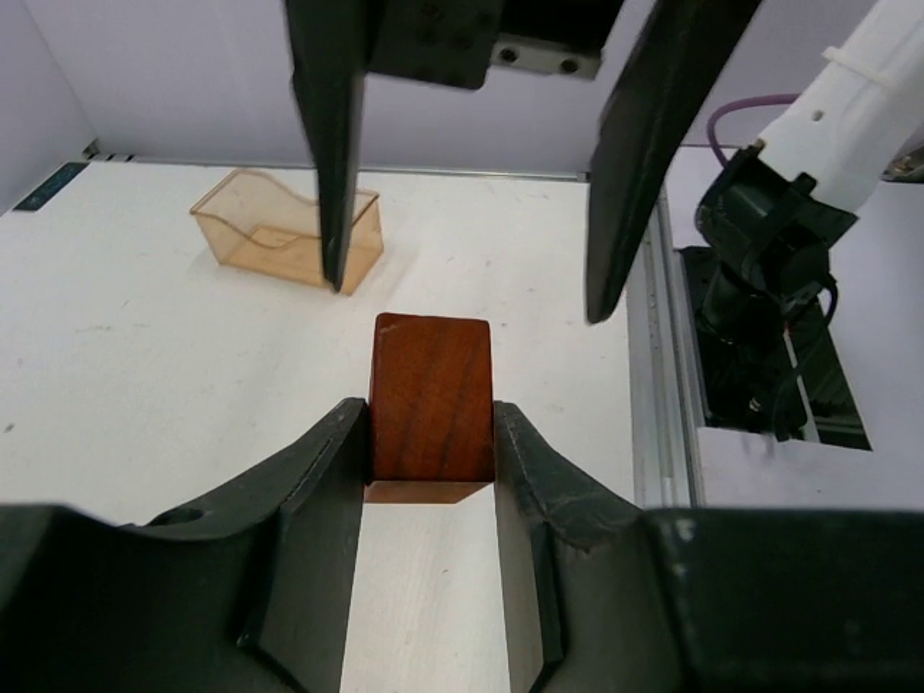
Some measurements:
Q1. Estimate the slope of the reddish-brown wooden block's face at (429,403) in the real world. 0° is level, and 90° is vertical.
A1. 22 degrees.

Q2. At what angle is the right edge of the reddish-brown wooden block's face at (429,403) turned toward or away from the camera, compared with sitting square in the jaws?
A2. Away by 9 degrees.

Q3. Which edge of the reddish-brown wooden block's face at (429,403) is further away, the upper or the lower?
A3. Upper.

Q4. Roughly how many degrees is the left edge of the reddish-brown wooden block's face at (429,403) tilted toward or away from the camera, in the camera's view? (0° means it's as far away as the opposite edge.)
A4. Toward by 7 degrees.

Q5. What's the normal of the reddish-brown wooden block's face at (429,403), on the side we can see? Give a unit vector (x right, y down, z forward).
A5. x=0.16, y=-0.38, z=-0.91

